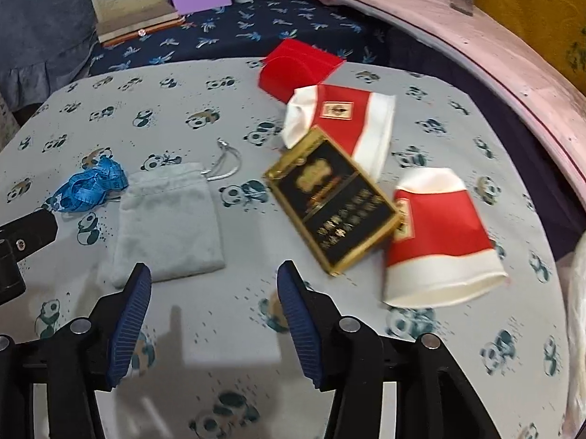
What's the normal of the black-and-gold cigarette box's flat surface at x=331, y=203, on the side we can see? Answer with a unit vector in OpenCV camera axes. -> x=-0.44, y=-0.26, z=-0.86
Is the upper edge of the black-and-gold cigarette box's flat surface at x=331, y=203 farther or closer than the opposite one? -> Farther
